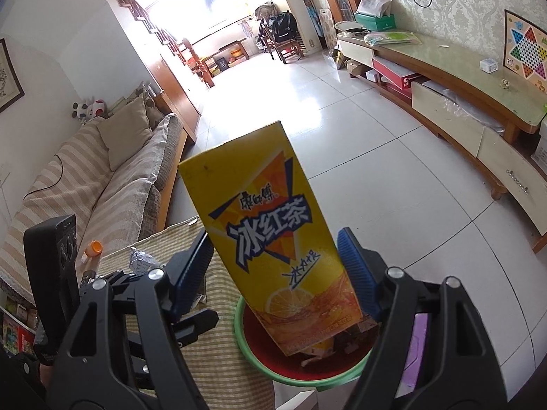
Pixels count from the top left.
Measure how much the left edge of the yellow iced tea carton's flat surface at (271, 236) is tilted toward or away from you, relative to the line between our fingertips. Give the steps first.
Normal (right, down, forward): x=0.13, y=0.14, z=-0.98
Line between the fingertips: x=1.00, y=0.00, z=-0.01
Result: 8 degrees toward me
